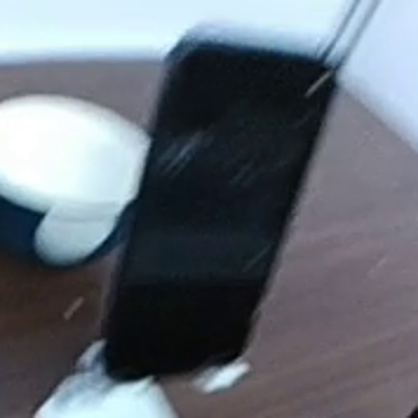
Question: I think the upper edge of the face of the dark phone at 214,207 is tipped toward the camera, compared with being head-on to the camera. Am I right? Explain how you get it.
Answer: Normal (right, down, forward): (0.51, 0.47, -0.72)
Result: Yep.

